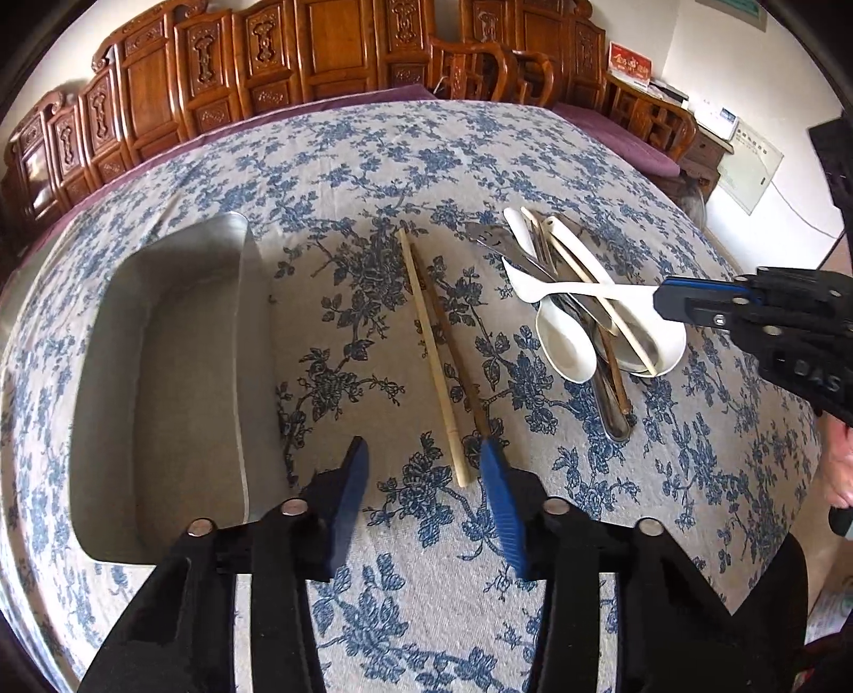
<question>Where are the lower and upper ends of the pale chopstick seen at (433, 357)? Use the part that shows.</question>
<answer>(465, 486) and (400, 228)</answer>
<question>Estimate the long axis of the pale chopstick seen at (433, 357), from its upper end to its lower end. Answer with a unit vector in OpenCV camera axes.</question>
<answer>(0.20, 0.83, -0.52)</answer>
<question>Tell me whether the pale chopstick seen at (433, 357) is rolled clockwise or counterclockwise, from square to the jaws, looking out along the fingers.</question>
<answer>Counterclockwise.</answer>
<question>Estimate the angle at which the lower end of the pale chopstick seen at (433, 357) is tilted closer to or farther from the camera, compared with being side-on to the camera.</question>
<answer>35° closer to the camera.</answer>
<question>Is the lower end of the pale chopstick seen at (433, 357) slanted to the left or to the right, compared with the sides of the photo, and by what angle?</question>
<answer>14° to the right.</answer>
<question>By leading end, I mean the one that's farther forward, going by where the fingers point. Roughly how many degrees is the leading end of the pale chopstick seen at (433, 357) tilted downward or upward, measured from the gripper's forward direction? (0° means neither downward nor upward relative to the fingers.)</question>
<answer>45° upward.</answer>
